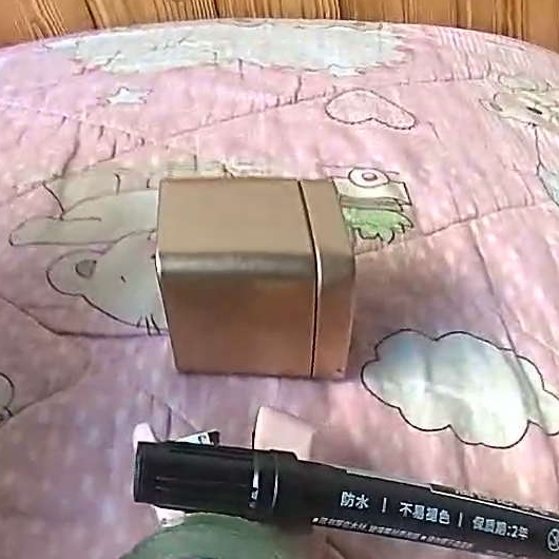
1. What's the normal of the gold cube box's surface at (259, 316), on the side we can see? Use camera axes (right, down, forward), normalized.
(0.03, 0.61, -0.79)
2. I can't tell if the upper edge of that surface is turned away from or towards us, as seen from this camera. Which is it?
towards
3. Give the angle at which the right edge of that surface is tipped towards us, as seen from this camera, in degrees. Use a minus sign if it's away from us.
0
